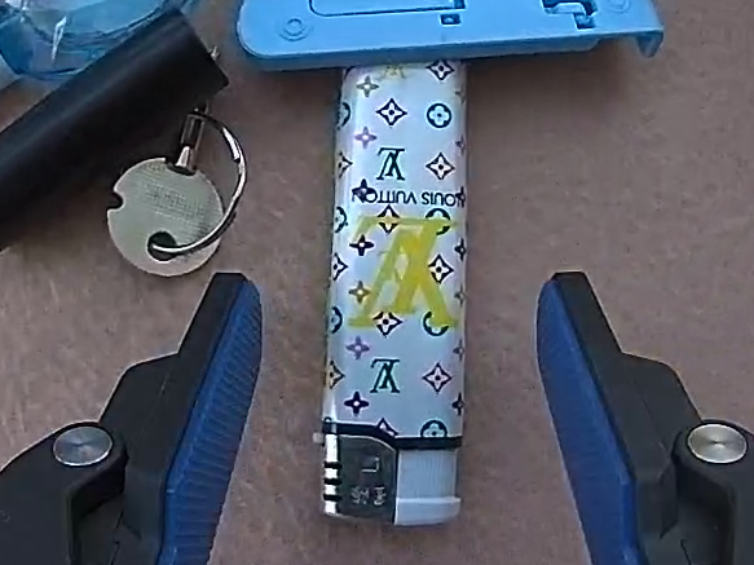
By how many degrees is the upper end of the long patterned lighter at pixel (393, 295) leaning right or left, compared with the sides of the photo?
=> 0°.
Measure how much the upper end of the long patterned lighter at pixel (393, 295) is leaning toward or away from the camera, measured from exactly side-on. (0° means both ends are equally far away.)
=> 5° away.
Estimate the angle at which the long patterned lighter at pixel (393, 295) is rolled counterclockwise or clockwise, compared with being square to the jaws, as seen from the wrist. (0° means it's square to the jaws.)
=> 1° counterclockwise.
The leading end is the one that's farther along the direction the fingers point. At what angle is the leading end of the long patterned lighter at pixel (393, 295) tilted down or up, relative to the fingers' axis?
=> 55° up.
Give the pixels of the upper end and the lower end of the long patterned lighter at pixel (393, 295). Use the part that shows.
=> (391, 63) and (395, 525)
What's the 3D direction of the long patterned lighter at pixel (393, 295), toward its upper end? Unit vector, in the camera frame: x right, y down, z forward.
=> x=0.00, y=-1.00, z=0.09
